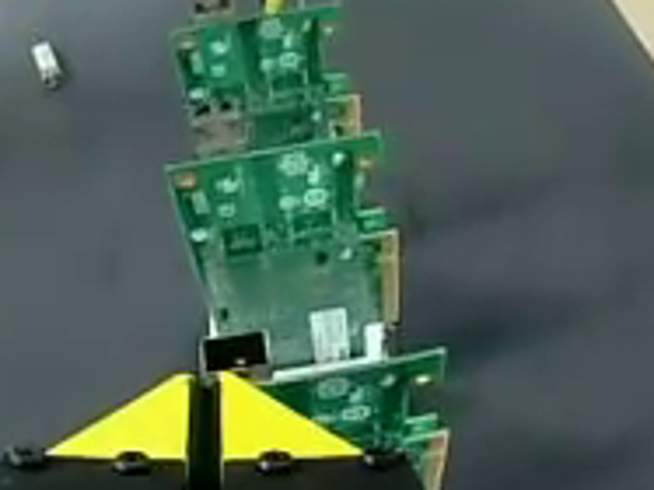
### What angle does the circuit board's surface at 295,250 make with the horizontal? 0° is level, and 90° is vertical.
90 deg.

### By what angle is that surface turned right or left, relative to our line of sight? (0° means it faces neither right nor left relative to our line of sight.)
Right by 11 deg.

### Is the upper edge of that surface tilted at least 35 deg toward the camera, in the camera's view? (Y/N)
Y

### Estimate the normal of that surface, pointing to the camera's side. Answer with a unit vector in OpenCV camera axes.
(0.16, 0.74, -0.65)

